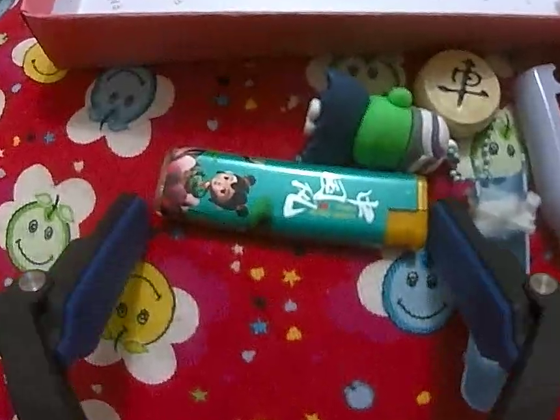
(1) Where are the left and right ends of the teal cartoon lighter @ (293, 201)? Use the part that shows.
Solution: (159, 178) and (428, 216)
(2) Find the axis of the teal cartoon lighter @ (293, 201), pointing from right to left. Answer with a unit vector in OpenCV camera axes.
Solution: x=-0.99, y=-0.15, z=0.03
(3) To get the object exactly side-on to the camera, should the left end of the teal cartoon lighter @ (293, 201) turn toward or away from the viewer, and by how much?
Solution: 0°
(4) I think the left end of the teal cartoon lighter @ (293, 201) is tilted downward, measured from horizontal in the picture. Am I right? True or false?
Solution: false
